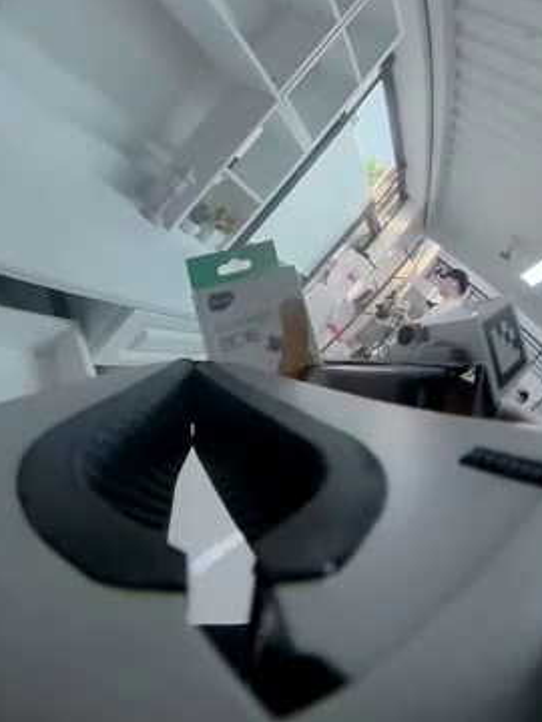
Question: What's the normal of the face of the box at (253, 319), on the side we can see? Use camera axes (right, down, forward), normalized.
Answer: [0.28, 0.23, -0.93]

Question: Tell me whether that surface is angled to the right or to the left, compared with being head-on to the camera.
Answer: Right.

